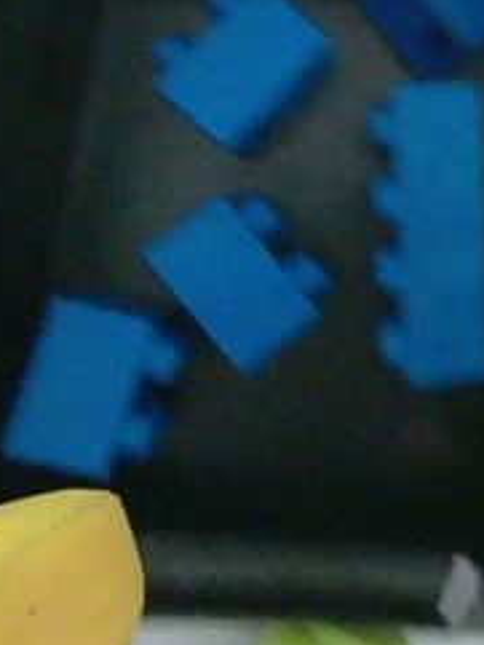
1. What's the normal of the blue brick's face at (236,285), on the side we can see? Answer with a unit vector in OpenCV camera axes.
(-0.10, 0.08, -0.99)
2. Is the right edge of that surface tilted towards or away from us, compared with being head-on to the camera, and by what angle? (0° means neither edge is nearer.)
Towards by 6°.
